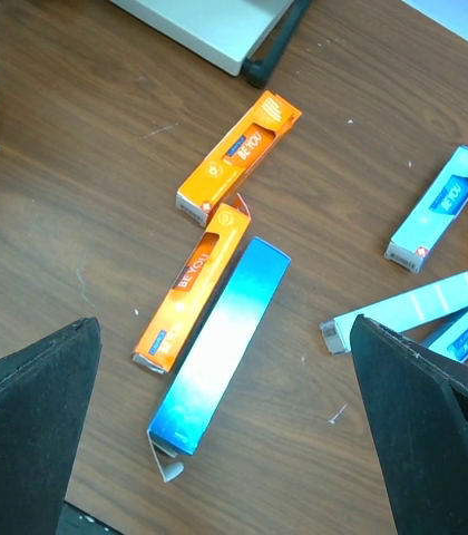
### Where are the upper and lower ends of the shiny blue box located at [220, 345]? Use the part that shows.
[271, 244] and [165, 452]

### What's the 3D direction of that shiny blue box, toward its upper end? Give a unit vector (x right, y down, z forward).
x=0.44, y=-0.83, z=0.35

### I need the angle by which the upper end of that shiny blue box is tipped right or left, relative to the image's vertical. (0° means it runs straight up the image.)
Right by 27 degrees.

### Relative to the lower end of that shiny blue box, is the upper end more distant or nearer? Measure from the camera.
More distant.

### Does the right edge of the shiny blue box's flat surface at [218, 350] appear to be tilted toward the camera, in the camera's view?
No.

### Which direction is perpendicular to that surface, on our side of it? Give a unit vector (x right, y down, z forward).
x=0.21, y=-0.29, z=-0.93

